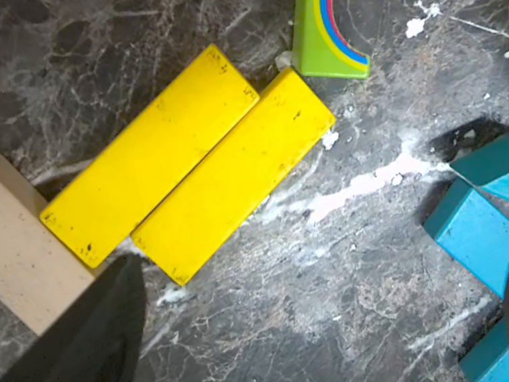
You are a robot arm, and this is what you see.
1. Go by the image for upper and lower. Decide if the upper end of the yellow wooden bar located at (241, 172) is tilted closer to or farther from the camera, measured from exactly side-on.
closer to the camera
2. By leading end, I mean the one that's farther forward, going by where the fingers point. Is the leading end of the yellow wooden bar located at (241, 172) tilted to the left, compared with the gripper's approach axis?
no
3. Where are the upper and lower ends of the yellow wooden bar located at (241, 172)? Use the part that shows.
(313, 90) and (156, 267)
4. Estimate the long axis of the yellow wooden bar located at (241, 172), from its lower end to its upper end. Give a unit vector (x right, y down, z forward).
(0.68, -0.69, -0.24)
